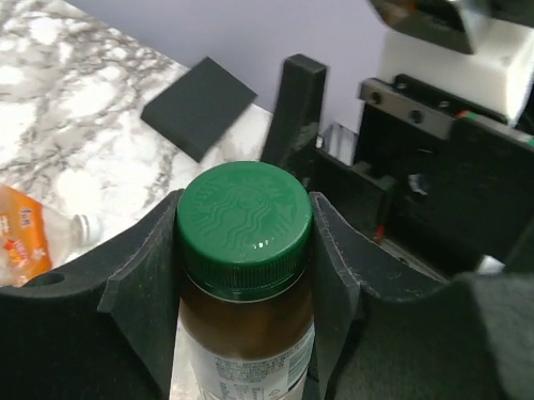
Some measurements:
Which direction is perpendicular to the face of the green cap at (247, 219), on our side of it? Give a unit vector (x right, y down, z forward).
(0.01, -0.67, -0.74)
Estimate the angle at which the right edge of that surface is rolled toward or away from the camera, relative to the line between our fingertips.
0°
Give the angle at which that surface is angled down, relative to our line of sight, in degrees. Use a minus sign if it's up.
-39
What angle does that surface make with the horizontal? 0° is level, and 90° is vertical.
28°
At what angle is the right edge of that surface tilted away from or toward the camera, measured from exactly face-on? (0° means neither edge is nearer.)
2° toward
